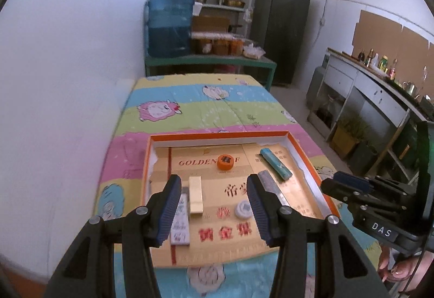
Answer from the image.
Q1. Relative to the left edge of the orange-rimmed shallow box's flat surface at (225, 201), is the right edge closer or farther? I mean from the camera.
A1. Farther

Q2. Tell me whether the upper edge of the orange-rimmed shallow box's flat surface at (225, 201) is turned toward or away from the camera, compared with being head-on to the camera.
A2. Away from the camera

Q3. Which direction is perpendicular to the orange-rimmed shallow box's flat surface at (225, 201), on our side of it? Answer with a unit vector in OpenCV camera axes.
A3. (0.11, -0.70, -0.71)

